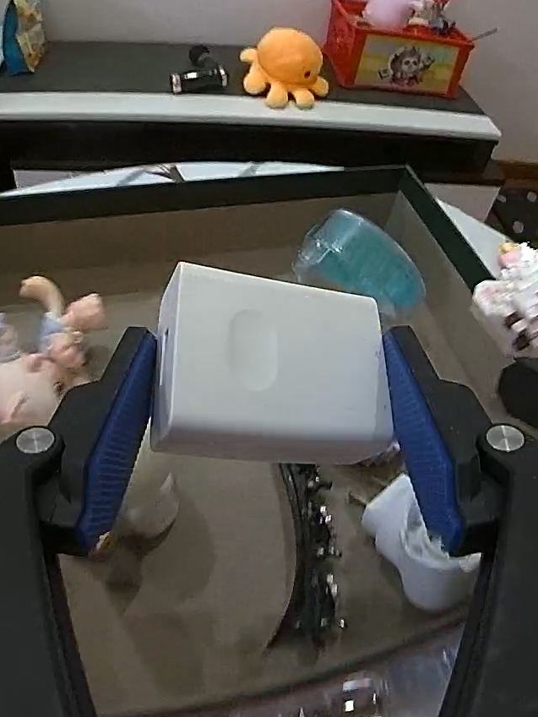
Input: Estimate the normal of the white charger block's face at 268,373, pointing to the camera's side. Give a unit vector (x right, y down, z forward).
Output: [0.30, -0.34, -0.89]
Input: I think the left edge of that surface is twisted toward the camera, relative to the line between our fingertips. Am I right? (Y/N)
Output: Y
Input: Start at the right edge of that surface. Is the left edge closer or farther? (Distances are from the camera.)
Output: closer
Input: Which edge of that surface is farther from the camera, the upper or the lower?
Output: the upper edge
